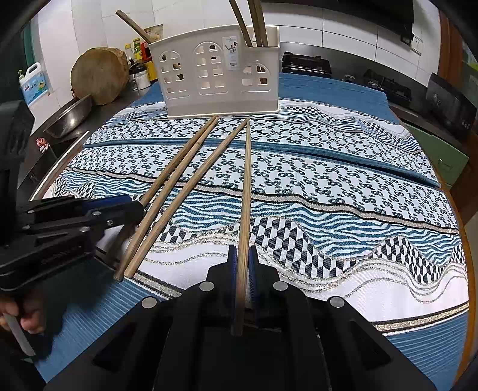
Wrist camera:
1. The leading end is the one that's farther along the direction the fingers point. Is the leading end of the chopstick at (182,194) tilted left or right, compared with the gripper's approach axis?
Right
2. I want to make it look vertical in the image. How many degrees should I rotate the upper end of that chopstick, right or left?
Turn it left by 38°
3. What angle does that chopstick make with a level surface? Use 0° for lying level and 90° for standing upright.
0°
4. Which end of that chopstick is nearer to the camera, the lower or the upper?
The lower end
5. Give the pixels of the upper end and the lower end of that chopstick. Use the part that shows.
(248,118) and (126,276)
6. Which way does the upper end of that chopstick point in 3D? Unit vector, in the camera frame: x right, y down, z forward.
(0.43, -0.72, 0.54)
